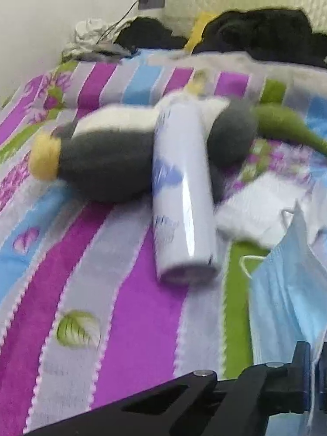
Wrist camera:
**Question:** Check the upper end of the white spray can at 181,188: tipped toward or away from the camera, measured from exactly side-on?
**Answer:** away

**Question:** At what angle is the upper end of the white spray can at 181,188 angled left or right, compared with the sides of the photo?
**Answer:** left by 2 deg

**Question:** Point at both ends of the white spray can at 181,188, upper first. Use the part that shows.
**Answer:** 182,92 and 188,285

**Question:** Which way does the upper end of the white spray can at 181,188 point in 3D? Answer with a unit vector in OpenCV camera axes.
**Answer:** (-0.04, -0.85, 0.53)

